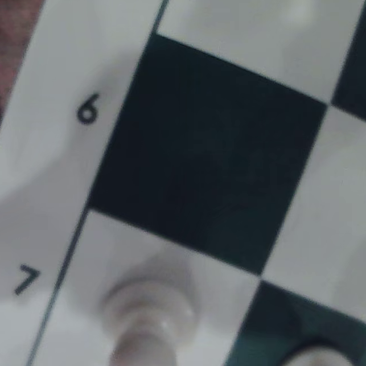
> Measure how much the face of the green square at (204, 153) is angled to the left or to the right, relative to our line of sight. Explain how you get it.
Normal (right, down, forward): [0.02, 0.10, -0.99]
Result: to the right by 3 degrees
